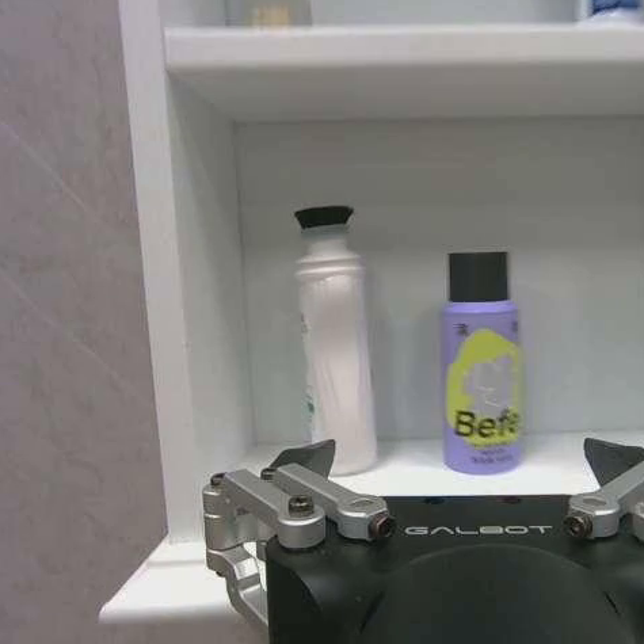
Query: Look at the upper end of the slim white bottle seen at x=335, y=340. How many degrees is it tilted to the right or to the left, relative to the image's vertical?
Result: left by 5 degrees
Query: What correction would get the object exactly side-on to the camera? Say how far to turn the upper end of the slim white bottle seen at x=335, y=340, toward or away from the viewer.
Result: turn it away from the viewer by 6 degrees
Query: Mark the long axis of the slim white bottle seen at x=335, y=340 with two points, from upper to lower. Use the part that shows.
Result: x=323, y=206 and x=348, y=475
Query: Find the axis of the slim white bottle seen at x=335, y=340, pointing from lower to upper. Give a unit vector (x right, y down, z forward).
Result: (-0.09, -0.99, -0.06)
